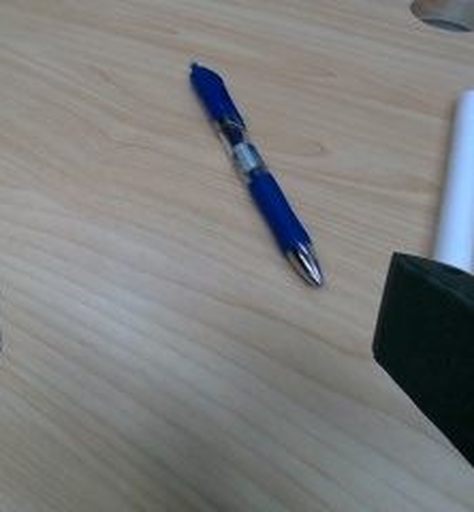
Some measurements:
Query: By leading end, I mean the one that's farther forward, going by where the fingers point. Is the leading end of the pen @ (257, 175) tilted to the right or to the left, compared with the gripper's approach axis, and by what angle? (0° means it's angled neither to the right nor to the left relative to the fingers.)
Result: 15° to the left.
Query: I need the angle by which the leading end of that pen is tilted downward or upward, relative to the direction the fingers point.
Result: 35° upward.
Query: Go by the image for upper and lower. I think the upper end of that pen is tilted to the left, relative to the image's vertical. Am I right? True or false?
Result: True.
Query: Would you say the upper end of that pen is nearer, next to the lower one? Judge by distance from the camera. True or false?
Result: False.
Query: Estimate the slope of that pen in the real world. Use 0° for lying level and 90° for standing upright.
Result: 0°.
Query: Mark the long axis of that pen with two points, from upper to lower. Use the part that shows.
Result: (196, 62) and (317, 286)
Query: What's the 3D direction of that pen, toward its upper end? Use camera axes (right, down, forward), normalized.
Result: x=-0.33, y=-0.78, z=0.53
